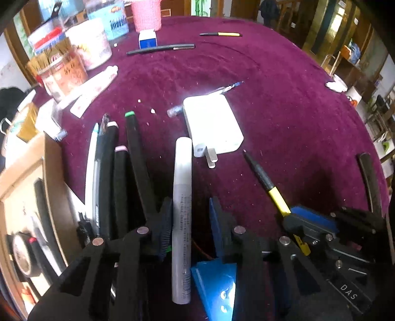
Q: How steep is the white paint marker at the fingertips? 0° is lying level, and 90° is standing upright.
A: 1 deg
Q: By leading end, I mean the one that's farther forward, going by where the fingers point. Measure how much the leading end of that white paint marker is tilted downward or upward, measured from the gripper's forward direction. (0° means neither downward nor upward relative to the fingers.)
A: 52 deg up
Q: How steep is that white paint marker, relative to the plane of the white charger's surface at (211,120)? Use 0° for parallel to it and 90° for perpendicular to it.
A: 1 deg
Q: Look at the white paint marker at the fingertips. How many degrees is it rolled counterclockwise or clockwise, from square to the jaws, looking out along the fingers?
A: 1 deg CW
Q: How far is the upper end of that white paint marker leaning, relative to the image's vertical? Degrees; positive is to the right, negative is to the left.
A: 1
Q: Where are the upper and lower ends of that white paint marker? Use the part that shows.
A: (183,136) and (181,304)
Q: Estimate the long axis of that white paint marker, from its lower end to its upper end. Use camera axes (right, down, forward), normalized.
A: (-0.01, -0.92, 0.40)
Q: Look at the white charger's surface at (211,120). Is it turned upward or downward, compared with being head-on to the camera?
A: up
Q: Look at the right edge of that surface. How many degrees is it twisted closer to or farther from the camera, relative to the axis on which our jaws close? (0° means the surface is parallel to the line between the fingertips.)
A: 1 deg farther
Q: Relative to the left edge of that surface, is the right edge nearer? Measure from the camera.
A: no
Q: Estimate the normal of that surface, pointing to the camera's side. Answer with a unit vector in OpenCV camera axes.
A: (0.07, -0.39, -0.92)
